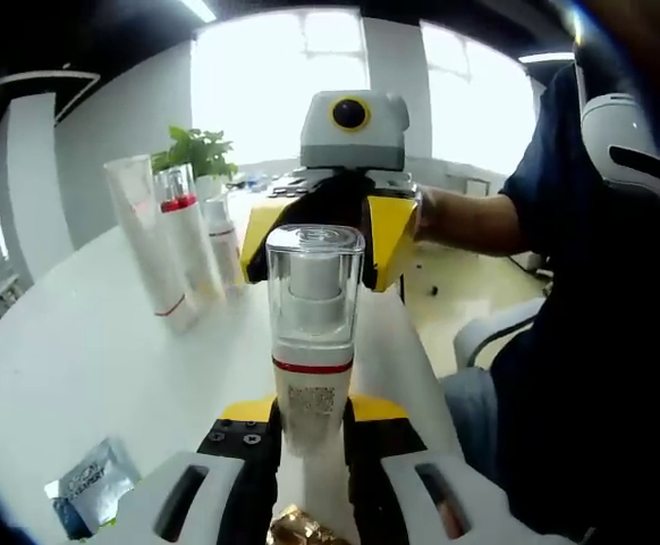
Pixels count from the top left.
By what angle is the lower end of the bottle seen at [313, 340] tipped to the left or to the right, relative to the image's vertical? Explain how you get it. Ends: lower [311, 455]; upper [314, 225]
Result: 1 degree left
